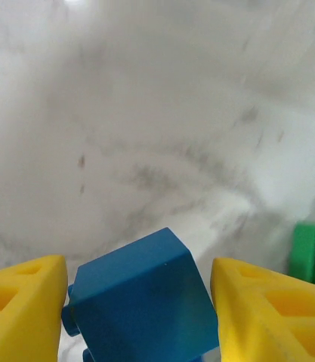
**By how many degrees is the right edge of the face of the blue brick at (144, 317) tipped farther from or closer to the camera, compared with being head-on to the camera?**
farther by 9°

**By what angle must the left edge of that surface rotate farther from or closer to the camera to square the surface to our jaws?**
turn it farther from the camera by 8°

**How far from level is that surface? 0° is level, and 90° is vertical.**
7°

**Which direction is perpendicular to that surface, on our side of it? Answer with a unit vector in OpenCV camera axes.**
x=0.19, y=0.05, z=-0.98

